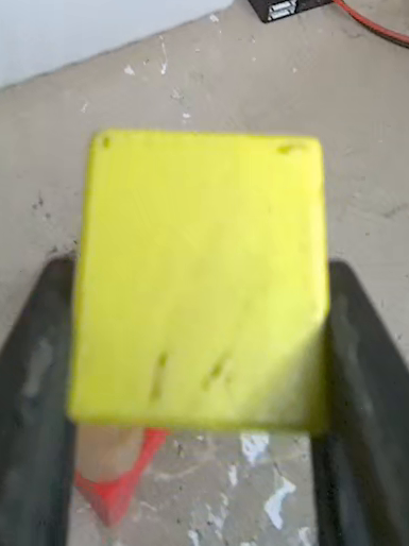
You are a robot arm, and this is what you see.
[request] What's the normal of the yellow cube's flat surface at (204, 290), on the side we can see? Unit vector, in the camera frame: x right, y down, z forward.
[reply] x=0.07, y=0.00, z=-1.00
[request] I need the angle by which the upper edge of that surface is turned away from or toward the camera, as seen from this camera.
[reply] 1° toward the camera.
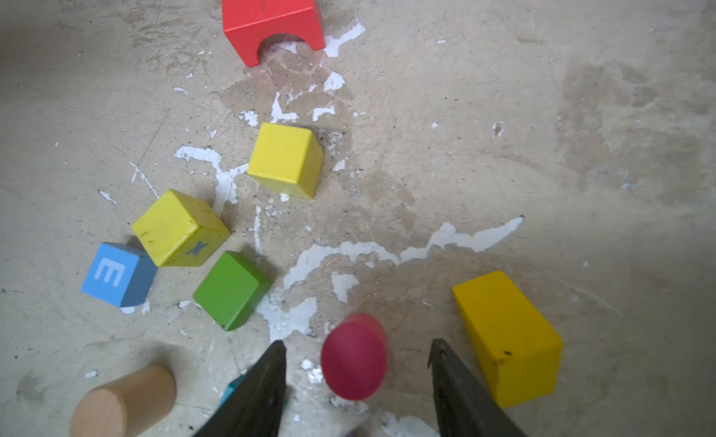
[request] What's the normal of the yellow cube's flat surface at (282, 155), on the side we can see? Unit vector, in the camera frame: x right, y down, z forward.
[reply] x=-0.13, y=-0.19, z=-0.97
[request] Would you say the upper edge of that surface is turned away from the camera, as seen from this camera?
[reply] Yes.
